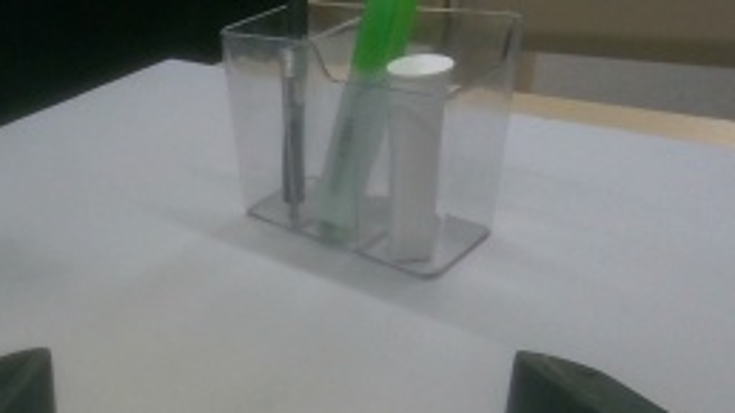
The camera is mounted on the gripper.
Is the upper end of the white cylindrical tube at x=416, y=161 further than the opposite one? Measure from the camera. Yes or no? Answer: No
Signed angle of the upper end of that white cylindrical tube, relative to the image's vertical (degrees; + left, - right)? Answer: -1
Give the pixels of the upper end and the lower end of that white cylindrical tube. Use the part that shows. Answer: x=417, y=55 and x=414, y=260
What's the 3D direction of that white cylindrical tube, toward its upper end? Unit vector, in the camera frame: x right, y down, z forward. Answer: (-0.05, -0.88, -0.47)
